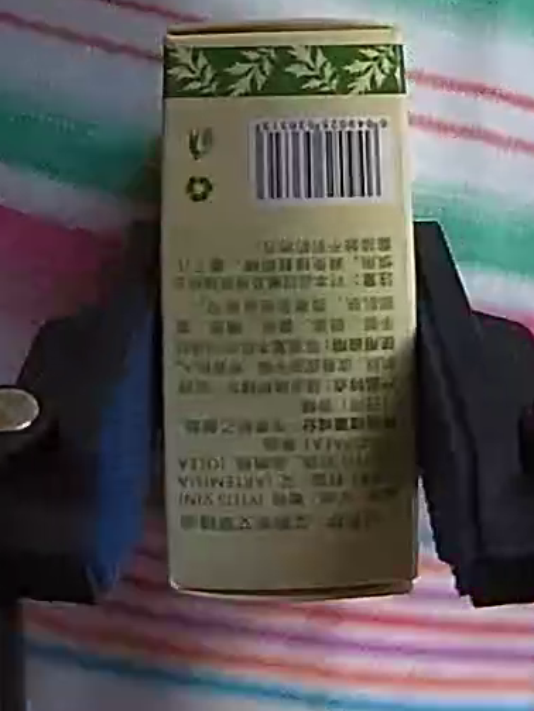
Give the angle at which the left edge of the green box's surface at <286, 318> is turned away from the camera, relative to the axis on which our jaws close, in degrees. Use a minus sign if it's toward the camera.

2

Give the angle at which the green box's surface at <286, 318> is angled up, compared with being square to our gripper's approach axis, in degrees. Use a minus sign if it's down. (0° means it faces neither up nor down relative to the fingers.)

33

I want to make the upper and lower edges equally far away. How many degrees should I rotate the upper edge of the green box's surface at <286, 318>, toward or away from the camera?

Turn it 2 deg away from the camera

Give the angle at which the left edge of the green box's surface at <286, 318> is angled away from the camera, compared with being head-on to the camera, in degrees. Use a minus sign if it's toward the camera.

1

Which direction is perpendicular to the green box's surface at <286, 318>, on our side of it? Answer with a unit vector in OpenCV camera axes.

x=-0.05, y=0.08, z=-1.00

